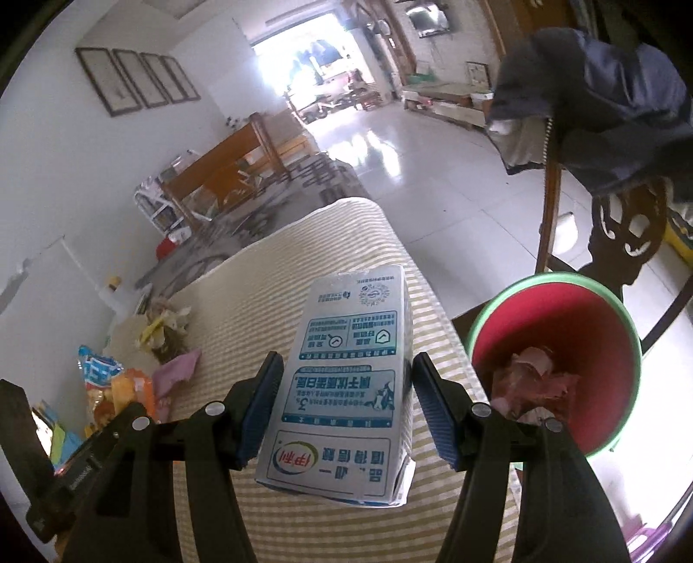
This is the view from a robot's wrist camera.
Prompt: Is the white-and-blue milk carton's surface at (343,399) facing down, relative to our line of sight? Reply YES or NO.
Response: NO

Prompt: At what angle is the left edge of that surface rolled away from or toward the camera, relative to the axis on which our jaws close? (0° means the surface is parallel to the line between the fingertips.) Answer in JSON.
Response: {"direction": "away", "degrees": 17}

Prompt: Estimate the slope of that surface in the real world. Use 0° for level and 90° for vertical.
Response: 8 degrees

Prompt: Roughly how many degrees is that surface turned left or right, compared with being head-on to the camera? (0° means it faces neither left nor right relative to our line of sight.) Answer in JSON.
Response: {"direction": "left", "degrees": 18}

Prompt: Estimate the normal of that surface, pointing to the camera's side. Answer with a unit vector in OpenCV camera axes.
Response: (-0.29, -0.62, -0.73)

